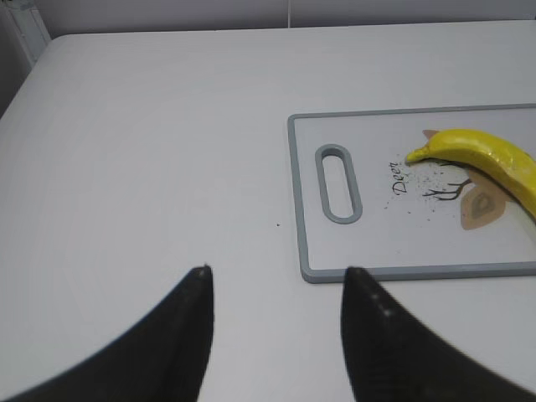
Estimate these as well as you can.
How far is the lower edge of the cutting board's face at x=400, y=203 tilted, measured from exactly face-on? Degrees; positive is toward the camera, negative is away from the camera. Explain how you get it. Normal (right, down, forward): (-0.05, -0.63, -0.78)
Result: 39
